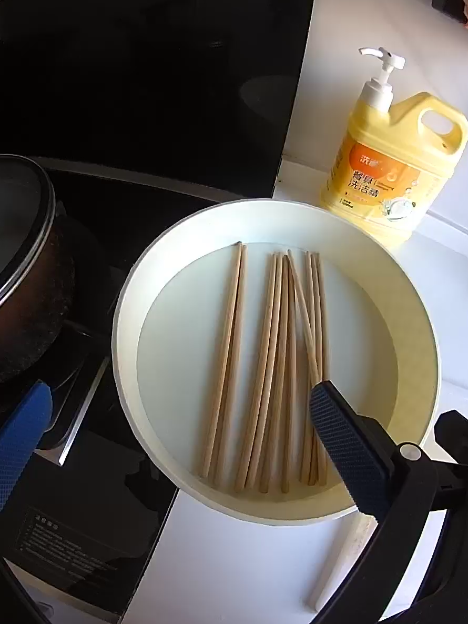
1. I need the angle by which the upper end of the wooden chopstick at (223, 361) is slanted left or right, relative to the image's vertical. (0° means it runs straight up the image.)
9 degrees right.
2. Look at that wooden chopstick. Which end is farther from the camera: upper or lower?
The upper end.
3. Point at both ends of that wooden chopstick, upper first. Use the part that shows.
(238, 242) and (203, 478)
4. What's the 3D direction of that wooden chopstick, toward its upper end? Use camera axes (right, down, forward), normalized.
(0.11, -0.87, 0.47)
